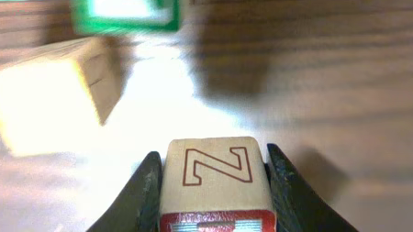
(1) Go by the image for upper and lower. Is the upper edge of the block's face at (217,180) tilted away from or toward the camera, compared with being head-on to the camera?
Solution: Away from the camera.
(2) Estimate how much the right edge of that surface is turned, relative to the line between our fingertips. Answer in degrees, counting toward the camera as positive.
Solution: 0
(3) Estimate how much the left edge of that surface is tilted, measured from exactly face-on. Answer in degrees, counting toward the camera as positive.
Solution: 2
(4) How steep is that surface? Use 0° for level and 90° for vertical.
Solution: 85 degrees.
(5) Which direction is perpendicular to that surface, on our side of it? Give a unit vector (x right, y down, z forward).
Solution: x=0.00, y=-0.80, z=-0.60
